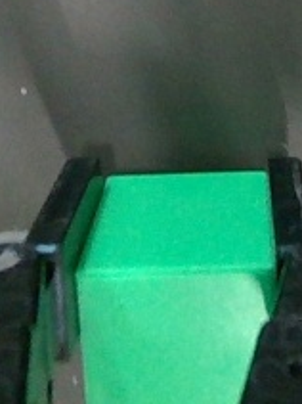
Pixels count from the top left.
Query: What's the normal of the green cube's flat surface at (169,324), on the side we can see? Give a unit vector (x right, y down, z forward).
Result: [-0.13, 0.41, -0.90]
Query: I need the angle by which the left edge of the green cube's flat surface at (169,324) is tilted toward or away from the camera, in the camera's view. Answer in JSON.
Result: {"direction": "away", "degrees": 7}
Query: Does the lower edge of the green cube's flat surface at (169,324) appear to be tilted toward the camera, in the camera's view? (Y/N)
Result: N
